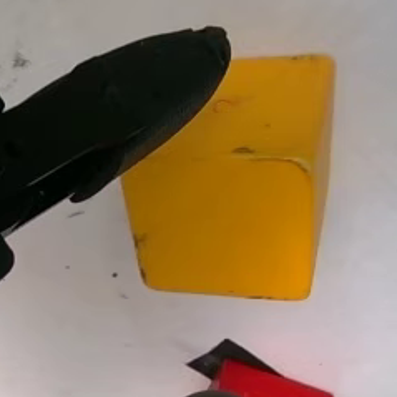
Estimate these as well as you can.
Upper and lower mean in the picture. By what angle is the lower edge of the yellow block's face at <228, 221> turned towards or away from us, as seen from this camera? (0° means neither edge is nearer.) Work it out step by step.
Normal (right, down, forward): x=-0.23, y=0.57, z=-0.79
Result: away from us by 38°
